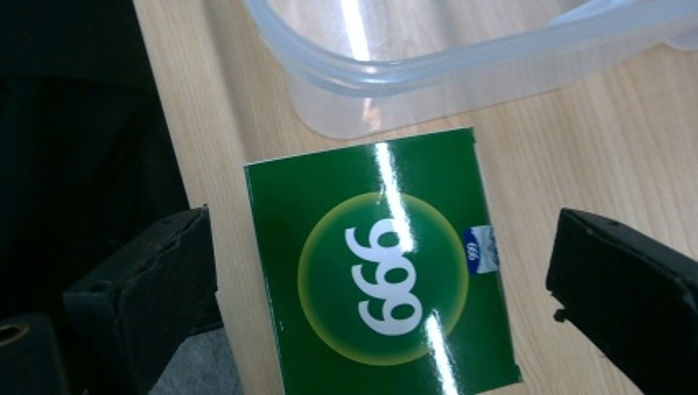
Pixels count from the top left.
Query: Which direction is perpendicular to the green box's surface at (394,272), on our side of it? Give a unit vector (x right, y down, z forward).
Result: (0.08, -0.06, -1.00)
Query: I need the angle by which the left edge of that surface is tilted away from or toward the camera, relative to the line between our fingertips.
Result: Toward by 4 degrees.
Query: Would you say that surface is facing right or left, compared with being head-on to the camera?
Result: Right.
